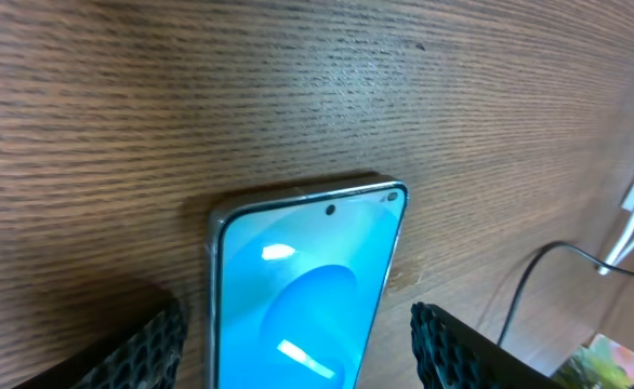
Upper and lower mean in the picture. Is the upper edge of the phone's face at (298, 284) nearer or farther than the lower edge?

nearer

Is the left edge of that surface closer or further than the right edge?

closer

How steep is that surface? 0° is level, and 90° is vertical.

1 deg

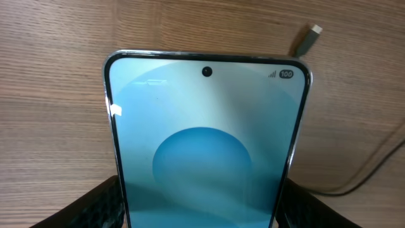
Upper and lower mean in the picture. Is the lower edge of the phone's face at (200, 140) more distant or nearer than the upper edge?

more distant

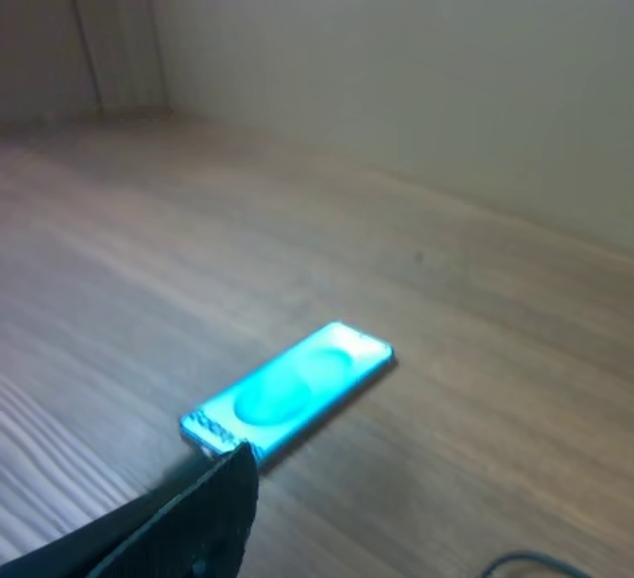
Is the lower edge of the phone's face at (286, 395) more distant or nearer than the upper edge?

nearer

